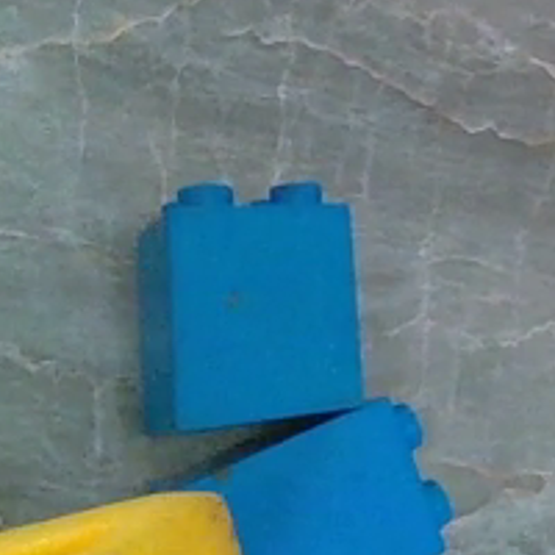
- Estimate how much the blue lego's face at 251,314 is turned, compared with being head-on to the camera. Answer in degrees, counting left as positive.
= -13
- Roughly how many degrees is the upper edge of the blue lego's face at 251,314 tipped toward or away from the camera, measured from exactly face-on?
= away from the camera by 6°
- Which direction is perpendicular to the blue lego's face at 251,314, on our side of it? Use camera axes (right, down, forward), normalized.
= (0.24, -0.14, -0.96)
